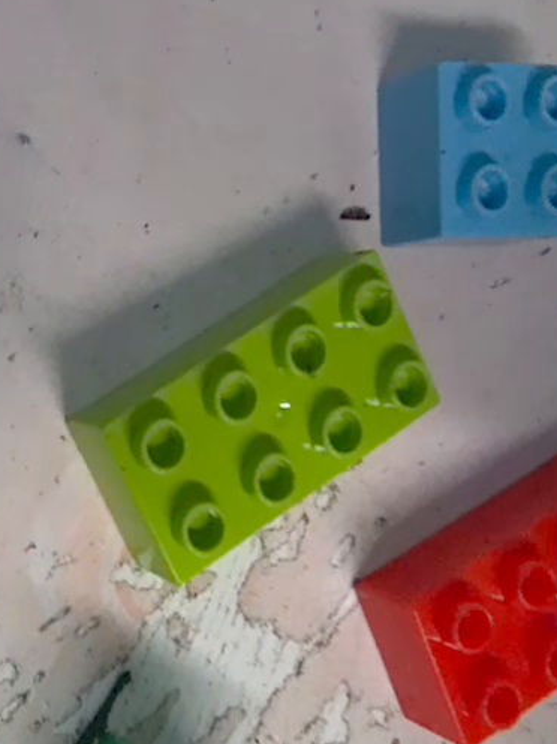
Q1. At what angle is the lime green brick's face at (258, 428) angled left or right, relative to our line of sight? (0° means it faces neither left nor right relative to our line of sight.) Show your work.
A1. Normal (right, down, forward): (0.49, -0.01, -0.87)
Result: Right by 28 degrees

